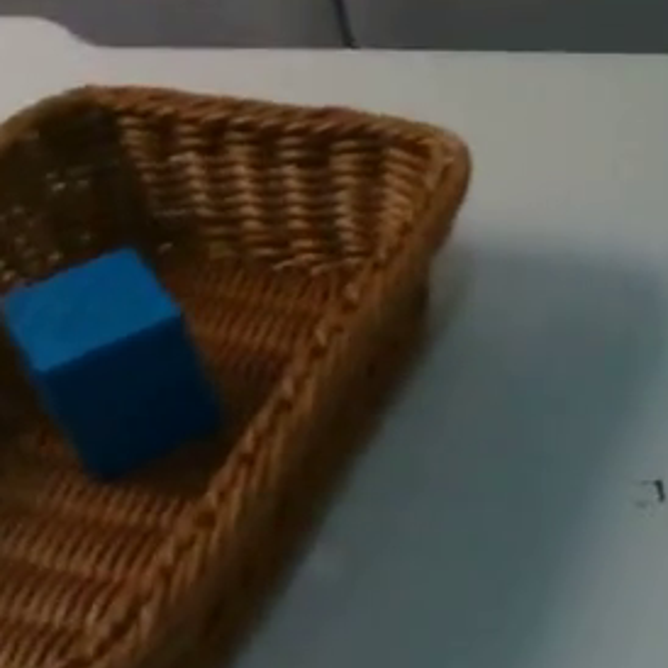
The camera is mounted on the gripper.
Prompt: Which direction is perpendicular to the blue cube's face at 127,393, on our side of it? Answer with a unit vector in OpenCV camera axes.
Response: (0.41, 0.50, -0.76)

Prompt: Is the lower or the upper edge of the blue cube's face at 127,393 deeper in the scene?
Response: The lower edge

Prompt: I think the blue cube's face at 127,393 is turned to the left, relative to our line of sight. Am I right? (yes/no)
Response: No

